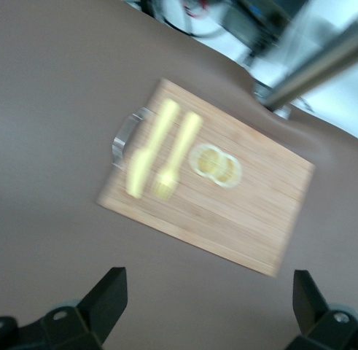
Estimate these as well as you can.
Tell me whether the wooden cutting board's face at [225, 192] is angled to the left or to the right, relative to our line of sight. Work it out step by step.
Normal (right, down, forward): (0.20, -0.09, -0.98)
Result: Right
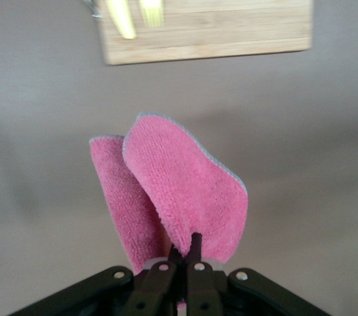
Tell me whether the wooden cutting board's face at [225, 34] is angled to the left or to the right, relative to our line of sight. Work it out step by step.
Normal (right, down, forward): (0.10, 0.31, -0.95)
Result: Right
